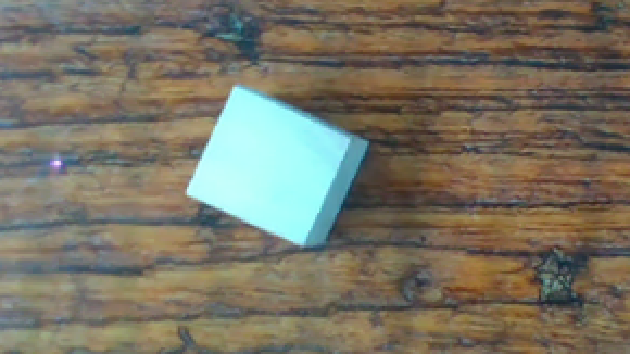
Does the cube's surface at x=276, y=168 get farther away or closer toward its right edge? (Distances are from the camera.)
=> closer
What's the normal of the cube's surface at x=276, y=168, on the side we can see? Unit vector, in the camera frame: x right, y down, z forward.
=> (-0.19, -0.05, -0.98)
